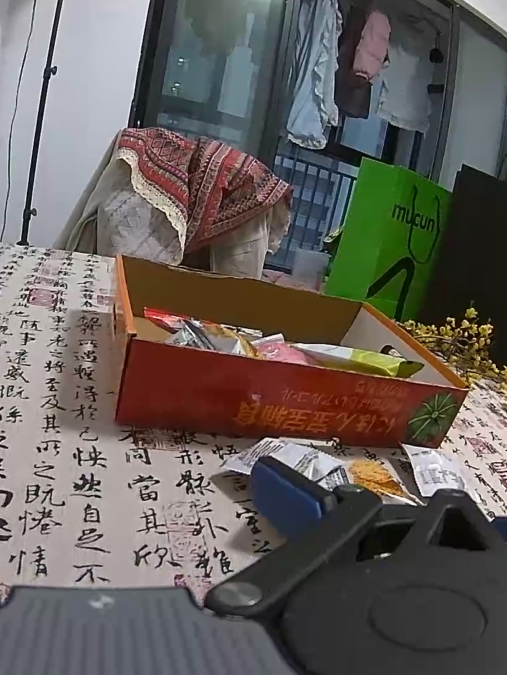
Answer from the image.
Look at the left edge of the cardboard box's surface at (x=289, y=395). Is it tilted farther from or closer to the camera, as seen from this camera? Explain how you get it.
Normal (right, down, forward): [0.28, 0.47, -0.84]
Result: Closer to the camera.

